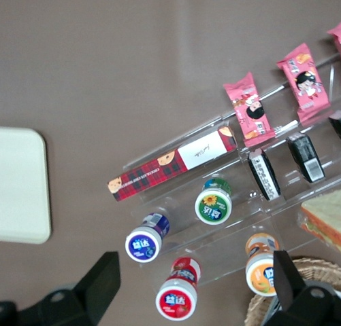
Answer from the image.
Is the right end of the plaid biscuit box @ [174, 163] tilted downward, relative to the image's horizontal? Nope.
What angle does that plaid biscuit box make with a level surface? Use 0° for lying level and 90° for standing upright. 1°.
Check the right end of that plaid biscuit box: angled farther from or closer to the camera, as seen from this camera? Closer.
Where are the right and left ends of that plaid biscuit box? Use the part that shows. [233, 135] and [111, 193]
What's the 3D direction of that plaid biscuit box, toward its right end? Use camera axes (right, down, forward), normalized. [0.86, -0.42, -0.31]
